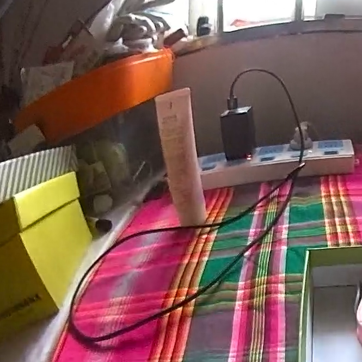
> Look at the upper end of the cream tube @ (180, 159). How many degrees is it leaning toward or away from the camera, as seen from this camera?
10 degrees toward
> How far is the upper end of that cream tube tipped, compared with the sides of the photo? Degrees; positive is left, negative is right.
9
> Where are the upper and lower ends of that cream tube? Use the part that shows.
(173, 91) and (193, 227)
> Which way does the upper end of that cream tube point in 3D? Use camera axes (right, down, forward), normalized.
x=-0.24, y=-0.94, z=-0.23
